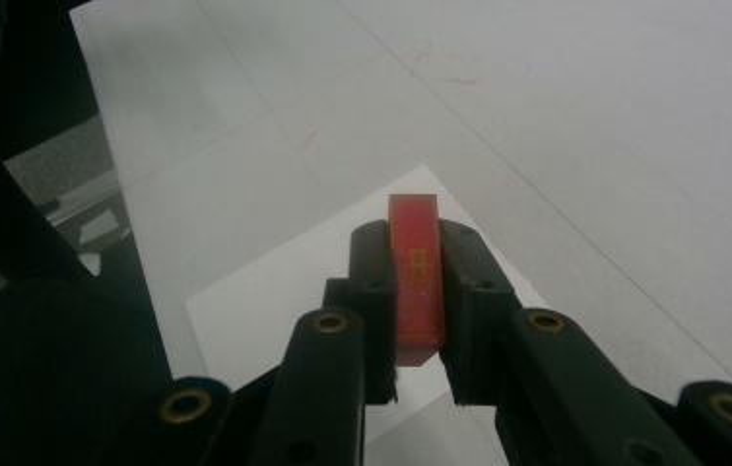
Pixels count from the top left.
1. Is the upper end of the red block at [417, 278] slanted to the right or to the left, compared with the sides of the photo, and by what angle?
2° left
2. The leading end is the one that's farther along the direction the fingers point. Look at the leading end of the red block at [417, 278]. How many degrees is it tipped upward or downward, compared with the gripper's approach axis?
42° up
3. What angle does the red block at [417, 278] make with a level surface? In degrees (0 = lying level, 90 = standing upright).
1°
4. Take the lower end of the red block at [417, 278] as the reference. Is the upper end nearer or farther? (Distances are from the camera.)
farther
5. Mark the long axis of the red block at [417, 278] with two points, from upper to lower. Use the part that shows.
[414, 194] and [421, 366]
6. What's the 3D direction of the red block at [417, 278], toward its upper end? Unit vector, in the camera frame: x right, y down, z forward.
x=0.02, y=-0.87, z=0.49
